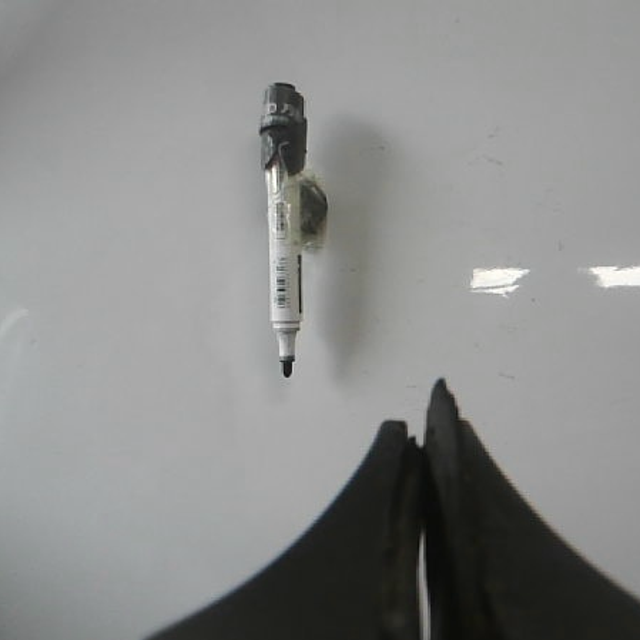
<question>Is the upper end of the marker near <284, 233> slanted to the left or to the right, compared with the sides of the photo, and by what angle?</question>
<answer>1° left.</answer>
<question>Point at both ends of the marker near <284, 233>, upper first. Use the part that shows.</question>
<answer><282, 83> and <286, 377></answer>
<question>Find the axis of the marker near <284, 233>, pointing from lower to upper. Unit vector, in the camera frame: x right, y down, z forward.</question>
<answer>(-0.01, -1.00, -0.04)</answer>
